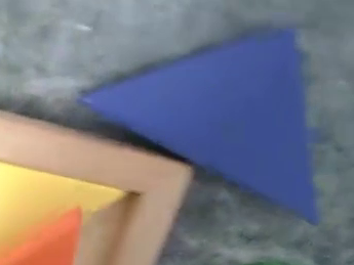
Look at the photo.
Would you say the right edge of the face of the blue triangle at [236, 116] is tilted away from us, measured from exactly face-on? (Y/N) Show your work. Normal (right, down, forward): (0.30, 0.20, -0.93)
Result: Y
